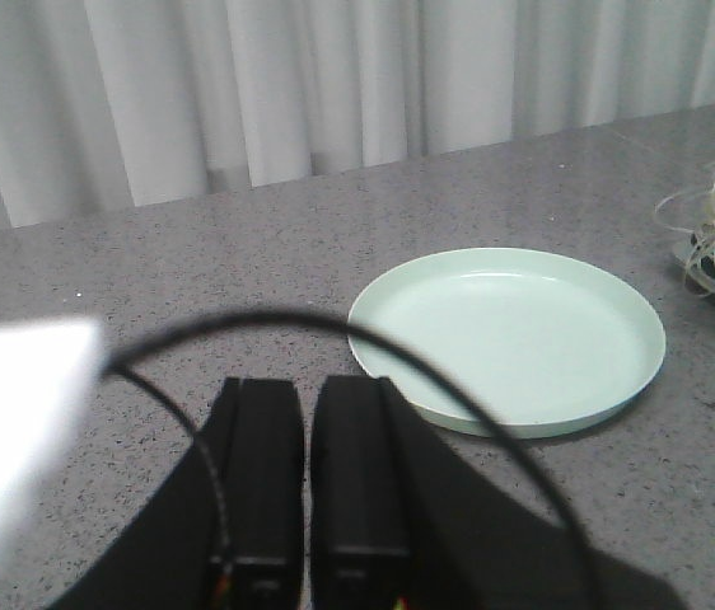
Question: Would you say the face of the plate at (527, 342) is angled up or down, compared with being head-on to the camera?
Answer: Up.

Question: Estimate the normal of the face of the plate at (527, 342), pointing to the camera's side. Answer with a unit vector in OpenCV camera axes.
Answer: [-0.10, -0.83, -0.56]

